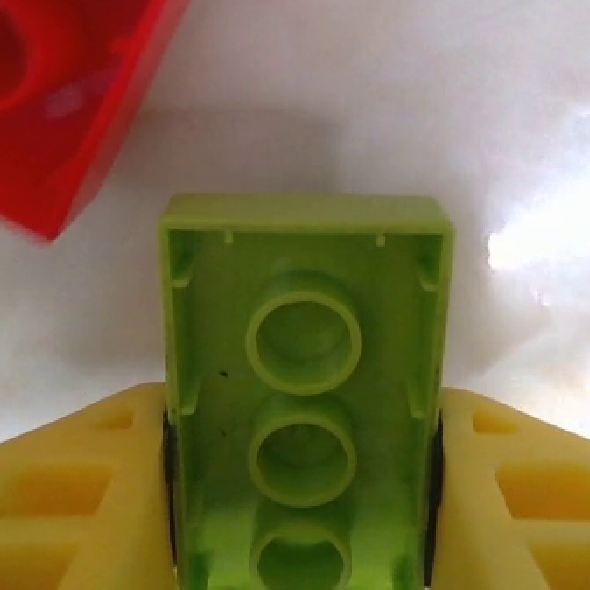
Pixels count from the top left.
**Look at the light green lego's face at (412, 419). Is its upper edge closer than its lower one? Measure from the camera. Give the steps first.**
Normal (right, down, forward): (0.00, 0.43, -0.90)
Result: Yes

